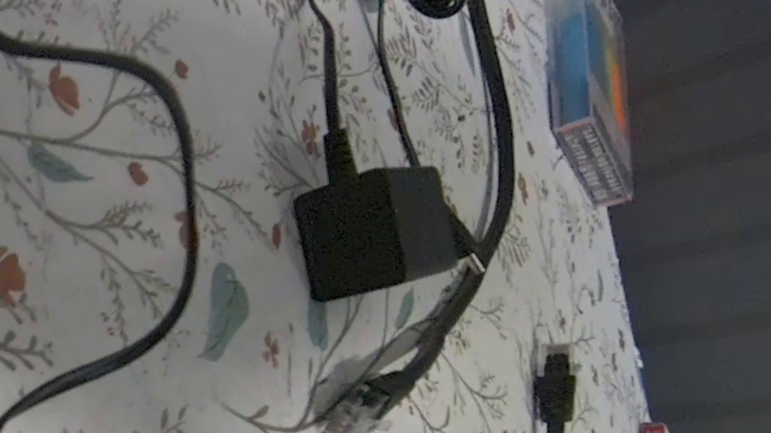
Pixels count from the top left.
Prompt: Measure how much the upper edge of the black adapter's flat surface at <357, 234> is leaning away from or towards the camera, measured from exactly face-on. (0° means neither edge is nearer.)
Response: 1 deg towards

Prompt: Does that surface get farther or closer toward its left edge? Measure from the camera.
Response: farther

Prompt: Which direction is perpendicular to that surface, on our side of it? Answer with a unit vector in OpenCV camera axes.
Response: (-0.24, 0.00, -0.97)

